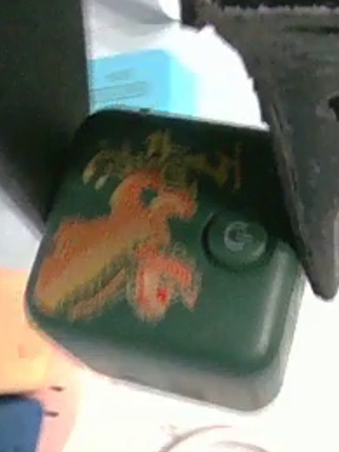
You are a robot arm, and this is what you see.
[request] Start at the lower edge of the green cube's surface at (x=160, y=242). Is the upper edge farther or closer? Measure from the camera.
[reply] farther
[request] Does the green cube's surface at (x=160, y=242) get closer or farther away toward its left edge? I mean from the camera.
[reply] farther away
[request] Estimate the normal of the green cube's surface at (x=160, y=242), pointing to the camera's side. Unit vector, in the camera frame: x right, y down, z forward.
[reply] (-0.16, -0.37, -0.92)
